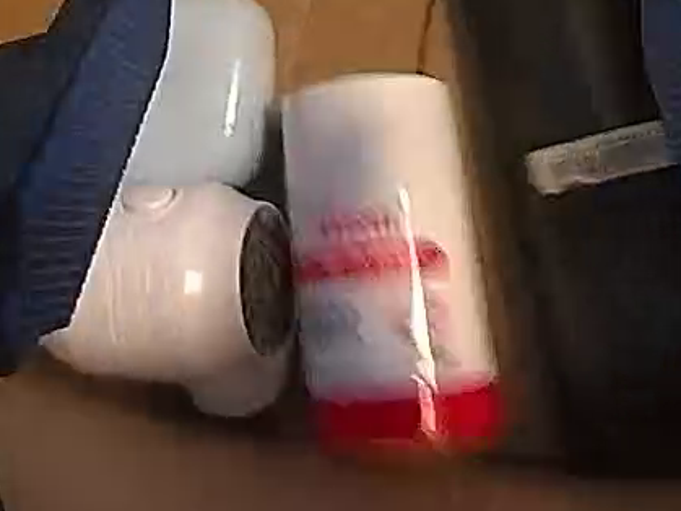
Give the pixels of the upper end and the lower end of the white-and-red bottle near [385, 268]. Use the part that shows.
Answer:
[354, 74] and [418, 459]
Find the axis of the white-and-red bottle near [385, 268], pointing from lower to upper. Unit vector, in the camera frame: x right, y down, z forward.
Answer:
(-0.13, -0.98, 0.15)
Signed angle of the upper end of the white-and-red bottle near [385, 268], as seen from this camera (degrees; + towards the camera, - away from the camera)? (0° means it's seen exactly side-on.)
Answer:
-8
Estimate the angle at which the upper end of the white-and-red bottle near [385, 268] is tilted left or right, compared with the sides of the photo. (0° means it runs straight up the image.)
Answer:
9 degrees left
